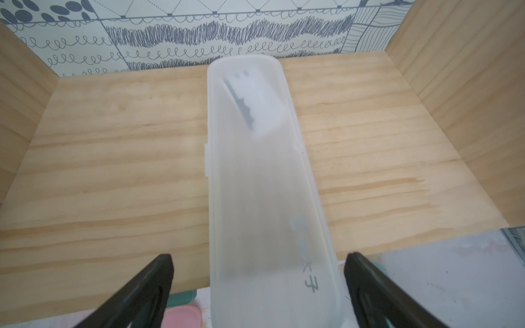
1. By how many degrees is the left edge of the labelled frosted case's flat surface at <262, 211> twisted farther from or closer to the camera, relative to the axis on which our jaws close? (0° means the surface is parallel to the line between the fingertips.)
0°
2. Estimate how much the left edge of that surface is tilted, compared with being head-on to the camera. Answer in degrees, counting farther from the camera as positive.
0
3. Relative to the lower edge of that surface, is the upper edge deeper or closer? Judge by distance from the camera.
deeper
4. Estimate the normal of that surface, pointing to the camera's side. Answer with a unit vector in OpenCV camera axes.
(0.01, -0.45, -0.89)
